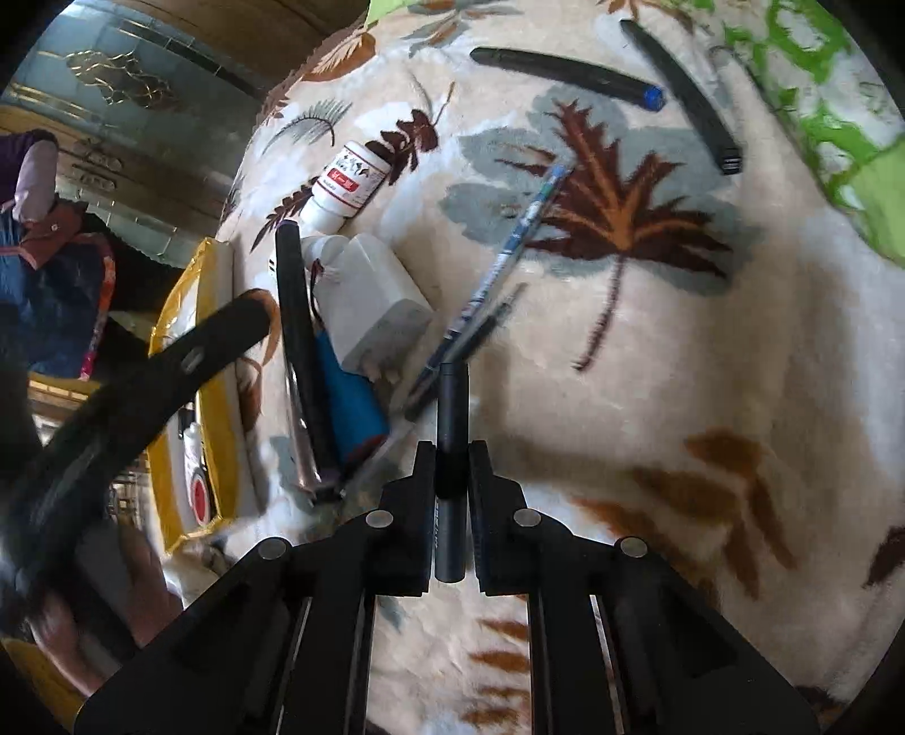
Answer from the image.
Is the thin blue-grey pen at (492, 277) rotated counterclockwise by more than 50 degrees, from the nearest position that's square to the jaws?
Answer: no
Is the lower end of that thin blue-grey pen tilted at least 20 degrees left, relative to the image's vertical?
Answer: yes
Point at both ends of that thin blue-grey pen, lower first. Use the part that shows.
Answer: (415, 393) and (569, 164)
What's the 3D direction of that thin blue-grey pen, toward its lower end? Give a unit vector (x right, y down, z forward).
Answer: (-0.55, 0.82, 0.13)
